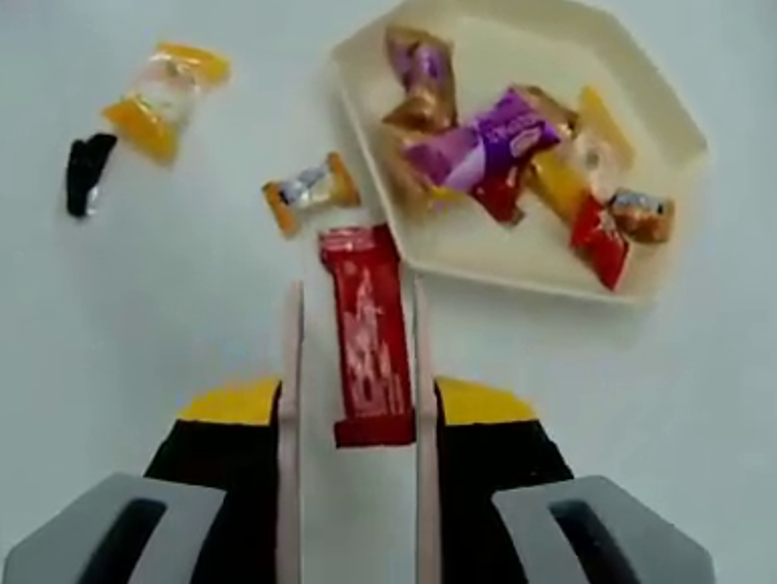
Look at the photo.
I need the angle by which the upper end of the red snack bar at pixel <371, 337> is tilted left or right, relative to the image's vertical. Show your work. Ends: upper <361, 228>; lower <382, 446>
Result: left by 5°
